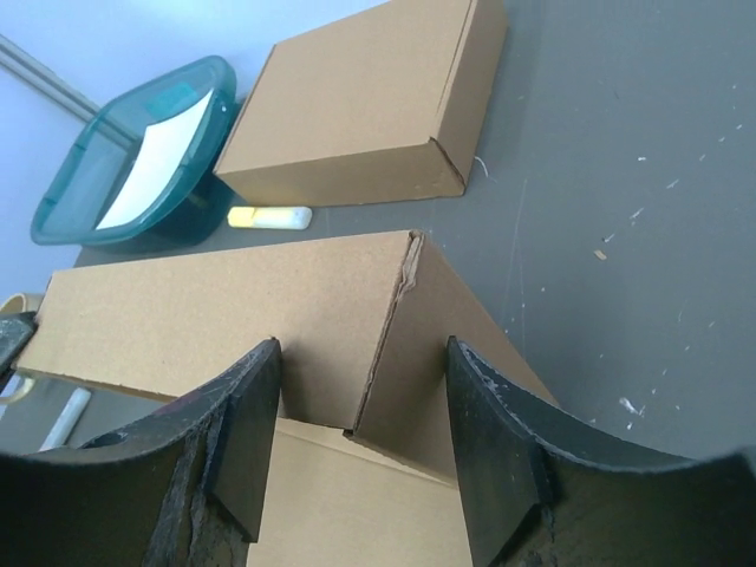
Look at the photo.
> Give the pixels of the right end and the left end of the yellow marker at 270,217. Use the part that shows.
311,219 and 227,216
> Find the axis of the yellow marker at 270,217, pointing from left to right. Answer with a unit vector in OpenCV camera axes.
[0.83, 0.11, -0.54]
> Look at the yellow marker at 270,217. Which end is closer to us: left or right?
The right end.
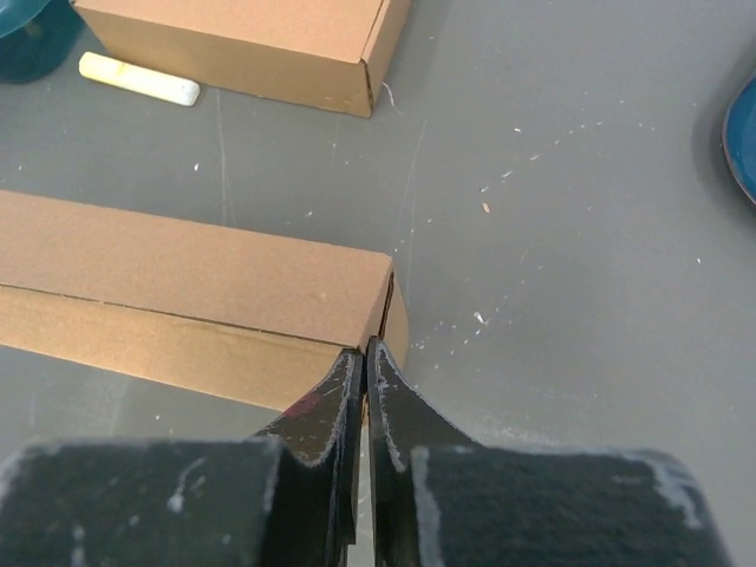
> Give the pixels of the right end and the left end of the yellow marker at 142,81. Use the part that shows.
198,96 and 79,63
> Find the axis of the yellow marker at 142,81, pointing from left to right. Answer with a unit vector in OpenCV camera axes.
[0.95, 0.30, -0.10]
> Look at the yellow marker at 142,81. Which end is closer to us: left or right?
The right end.
